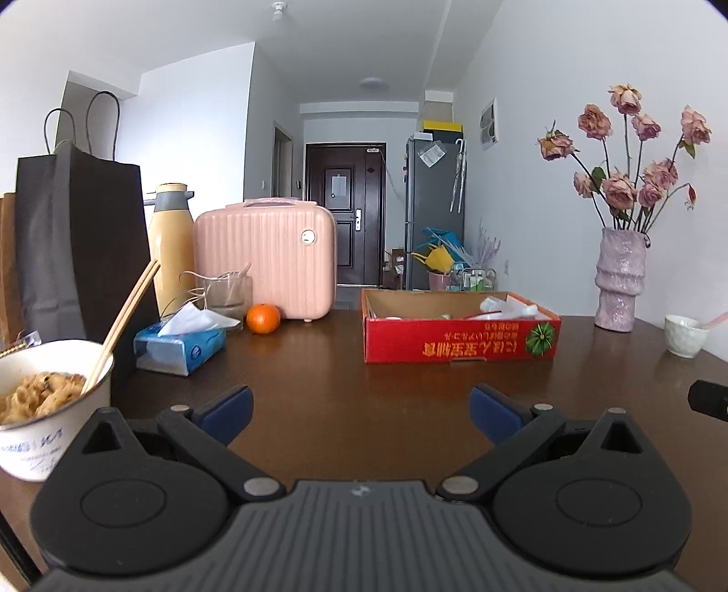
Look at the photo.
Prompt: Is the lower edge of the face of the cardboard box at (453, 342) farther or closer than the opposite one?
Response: farther

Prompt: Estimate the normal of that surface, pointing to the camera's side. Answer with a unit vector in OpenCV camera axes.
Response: (0.01, 0.27, -0.96)

